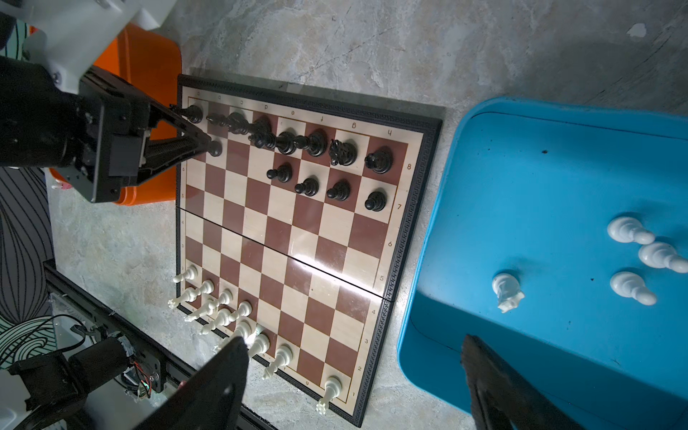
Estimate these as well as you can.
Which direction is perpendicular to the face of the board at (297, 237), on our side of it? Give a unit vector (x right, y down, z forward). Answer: x=-0.41, y=0.18, z=-0.89
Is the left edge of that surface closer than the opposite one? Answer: no
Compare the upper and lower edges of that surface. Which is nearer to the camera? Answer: the upper edge
